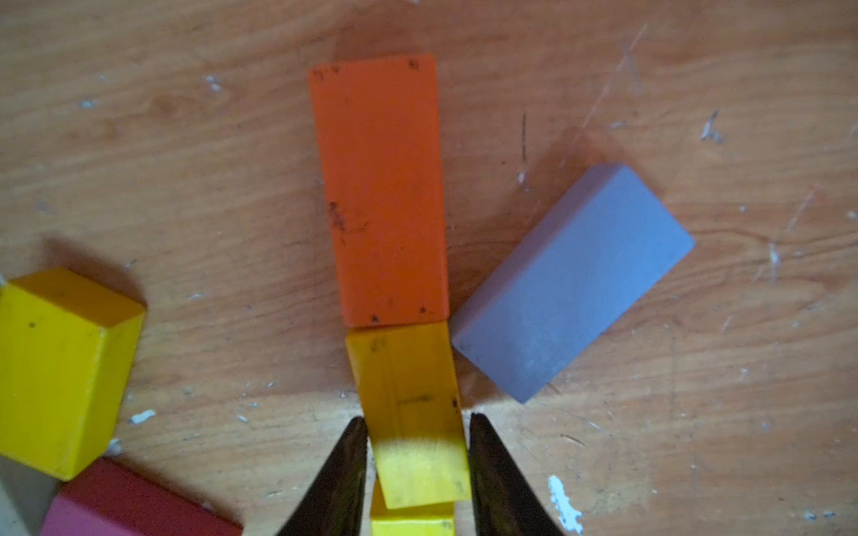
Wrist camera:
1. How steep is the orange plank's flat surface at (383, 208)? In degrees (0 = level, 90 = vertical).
1°.
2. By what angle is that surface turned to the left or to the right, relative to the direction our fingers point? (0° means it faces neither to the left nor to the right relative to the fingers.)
0°.
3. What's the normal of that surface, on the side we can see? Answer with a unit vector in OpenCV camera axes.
x=0.02, y=0.28, z=-0.96
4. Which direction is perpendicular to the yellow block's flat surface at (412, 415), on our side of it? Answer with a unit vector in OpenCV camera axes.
x=0.03, y=0.26, z=-0.96
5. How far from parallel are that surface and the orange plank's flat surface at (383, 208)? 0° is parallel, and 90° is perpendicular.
1°.
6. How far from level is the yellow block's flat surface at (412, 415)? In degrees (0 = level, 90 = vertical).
1°.
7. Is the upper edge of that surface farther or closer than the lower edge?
Closer.
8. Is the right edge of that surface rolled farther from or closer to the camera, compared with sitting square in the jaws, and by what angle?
0°.
